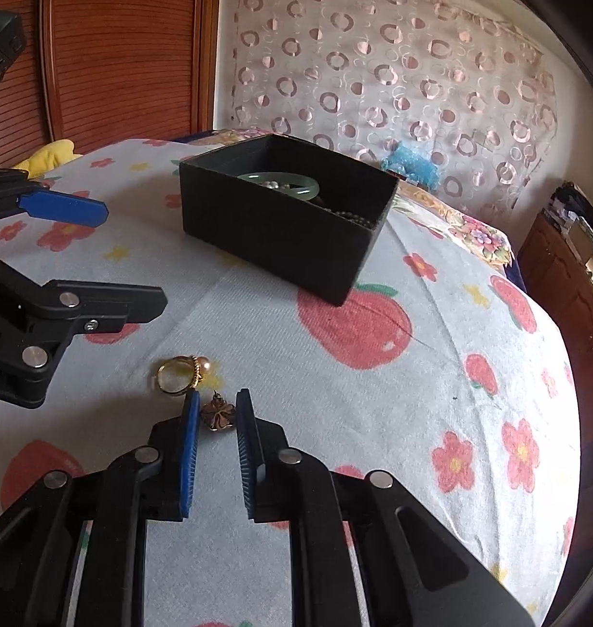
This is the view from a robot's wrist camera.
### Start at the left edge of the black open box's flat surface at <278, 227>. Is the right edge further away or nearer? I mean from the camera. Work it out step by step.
Normal (right, down, forward): [-0.44, 0.59, -0.68]
Result: Nearer.

